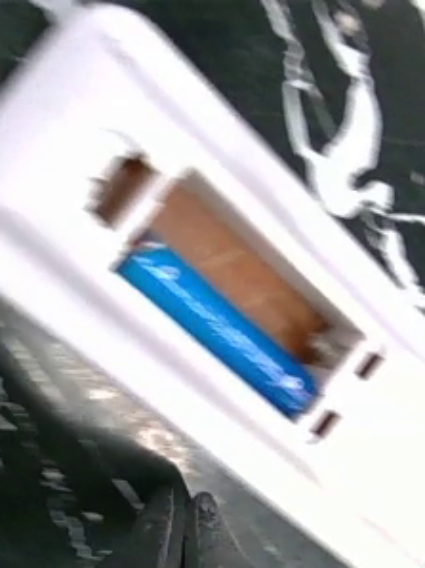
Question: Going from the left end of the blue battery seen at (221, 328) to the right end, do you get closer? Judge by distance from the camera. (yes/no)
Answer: No

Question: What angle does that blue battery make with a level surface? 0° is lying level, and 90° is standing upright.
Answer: 1°

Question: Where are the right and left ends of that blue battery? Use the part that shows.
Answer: (309, 404) and (132, 251)

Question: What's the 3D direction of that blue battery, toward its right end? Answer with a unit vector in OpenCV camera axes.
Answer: (0.70, 0.62, 0.35)

